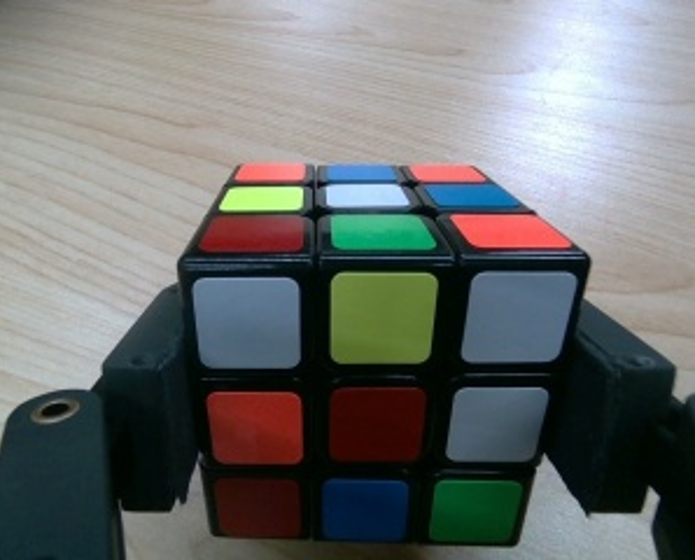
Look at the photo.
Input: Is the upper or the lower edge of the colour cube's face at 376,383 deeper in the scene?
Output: Lower
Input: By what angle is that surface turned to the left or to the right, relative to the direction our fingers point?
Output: 0°
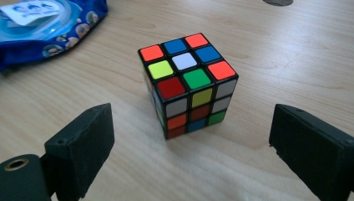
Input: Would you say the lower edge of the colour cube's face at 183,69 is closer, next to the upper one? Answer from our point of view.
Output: Yes
